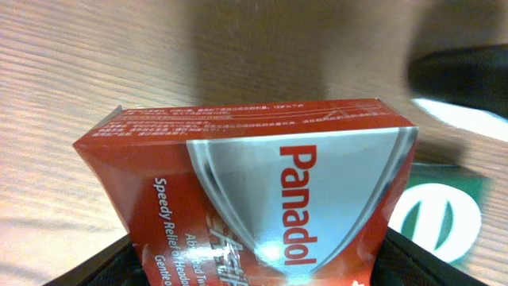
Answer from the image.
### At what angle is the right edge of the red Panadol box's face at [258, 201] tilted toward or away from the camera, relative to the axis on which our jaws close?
1 deg away from the camera

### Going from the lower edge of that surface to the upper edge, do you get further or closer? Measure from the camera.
Closer

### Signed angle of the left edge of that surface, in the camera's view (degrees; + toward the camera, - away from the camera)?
2

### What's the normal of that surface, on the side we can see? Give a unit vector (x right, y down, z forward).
(0.01, 0.42, -0.91)

